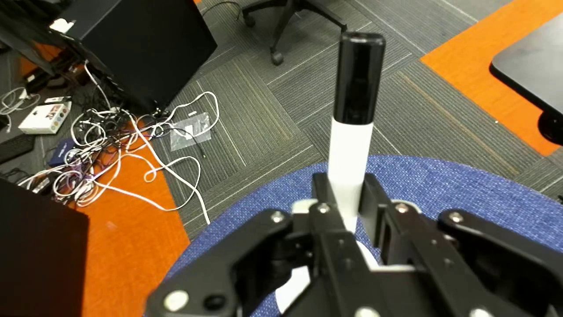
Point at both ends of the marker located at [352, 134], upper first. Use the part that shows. [363, 32] and [341, 230]
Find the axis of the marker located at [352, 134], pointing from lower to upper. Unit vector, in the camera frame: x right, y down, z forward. [-0.01, -0.86, -0.51]
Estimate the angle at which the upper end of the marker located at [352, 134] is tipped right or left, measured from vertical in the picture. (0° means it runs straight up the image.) 6 degrees right.
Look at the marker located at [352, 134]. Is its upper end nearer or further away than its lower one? Nearer.
